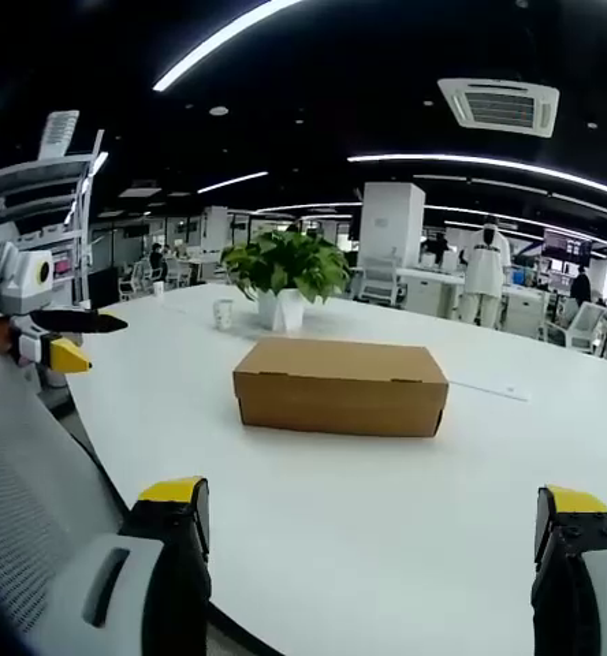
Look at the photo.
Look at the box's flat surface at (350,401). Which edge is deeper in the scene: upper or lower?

Lower

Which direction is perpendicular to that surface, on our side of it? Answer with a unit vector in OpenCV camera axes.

x=-0.18, y=0.29, z=-0.94

